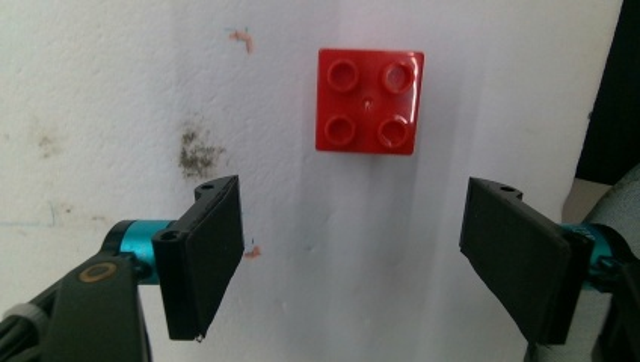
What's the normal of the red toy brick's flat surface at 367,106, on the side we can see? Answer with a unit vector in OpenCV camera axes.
x=-0.03, y=0.28, z=-0.96
